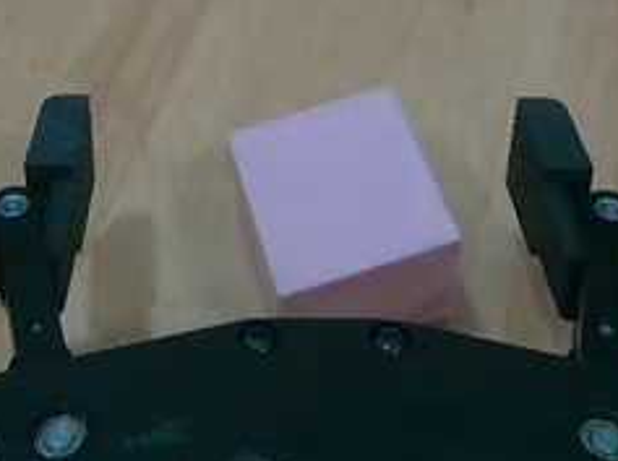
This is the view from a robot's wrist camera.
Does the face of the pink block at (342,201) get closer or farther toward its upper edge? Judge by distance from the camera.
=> farther
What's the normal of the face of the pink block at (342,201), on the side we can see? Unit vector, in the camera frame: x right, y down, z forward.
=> x=-0.03, y=-0.45, z=-0.89
